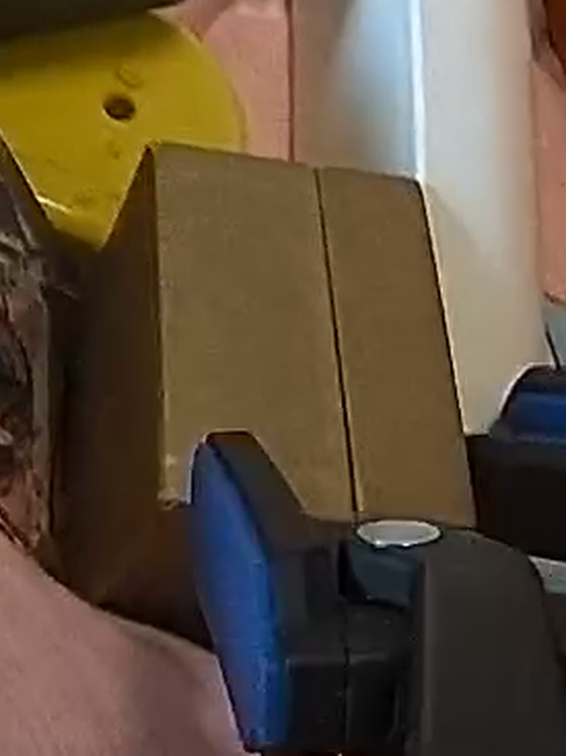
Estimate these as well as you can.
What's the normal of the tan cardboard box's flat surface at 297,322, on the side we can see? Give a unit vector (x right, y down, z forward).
x=0.33, y=-0.48, z=-0.81

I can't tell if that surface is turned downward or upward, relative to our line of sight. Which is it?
Up.

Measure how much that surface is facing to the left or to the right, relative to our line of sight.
Right by 23°.

